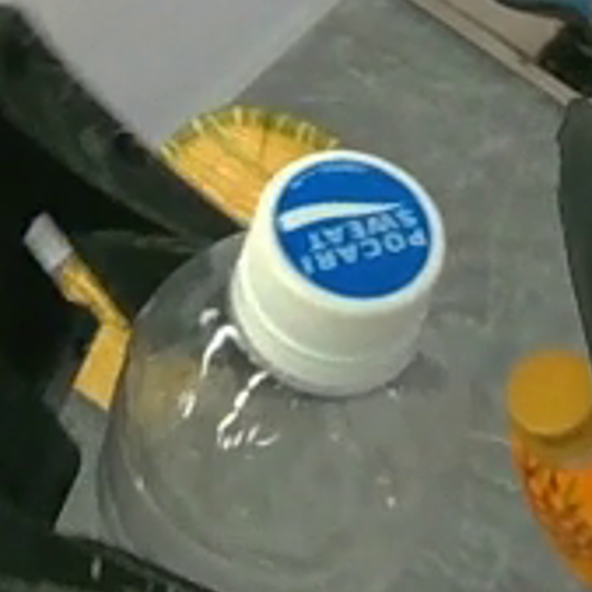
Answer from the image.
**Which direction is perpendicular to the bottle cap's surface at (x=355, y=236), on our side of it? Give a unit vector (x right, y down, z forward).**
(0.20, -0.44, -0.88)

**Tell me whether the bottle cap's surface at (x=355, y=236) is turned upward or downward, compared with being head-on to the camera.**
Upward

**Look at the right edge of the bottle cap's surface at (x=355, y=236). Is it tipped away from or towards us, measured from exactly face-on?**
Away from us

